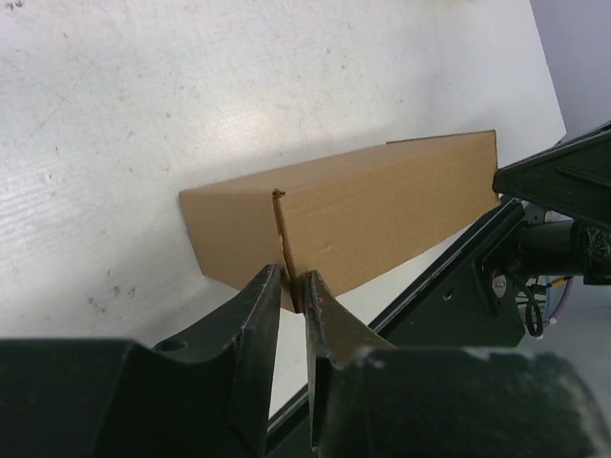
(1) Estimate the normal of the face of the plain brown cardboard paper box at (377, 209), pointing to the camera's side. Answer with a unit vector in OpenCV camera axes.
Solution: x=0.63, y=0.05, z=-0.77
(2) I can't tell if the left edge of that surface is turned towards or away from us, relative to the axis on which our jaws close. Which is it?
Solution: towards us
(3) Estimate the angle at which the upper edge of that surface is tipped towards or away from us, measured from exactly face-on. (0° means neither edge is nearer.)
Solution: towards us by 1 deg
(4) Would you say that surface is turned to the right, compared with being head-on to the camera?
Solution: yes
